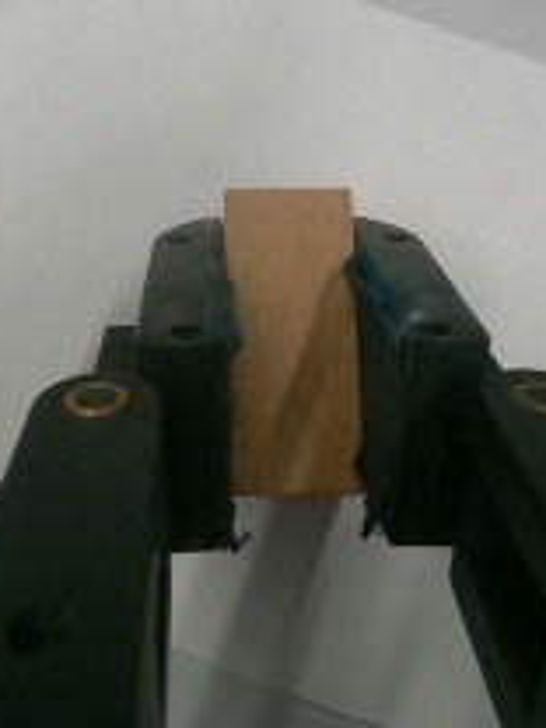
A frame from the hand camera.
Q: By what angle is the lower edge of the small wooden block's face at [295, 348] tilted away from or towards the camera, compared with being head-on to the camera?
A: Towards the camera by 4 degrees
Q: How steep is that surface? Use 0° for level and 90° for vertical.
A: 6 degrees
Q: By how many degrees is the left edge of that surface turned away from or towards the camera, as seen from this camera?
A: Towards the camera by 4 degrees
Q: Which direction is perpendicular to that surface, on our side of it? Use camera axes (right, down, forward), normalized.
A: x=0.04, y=-0.05, z=-1.00
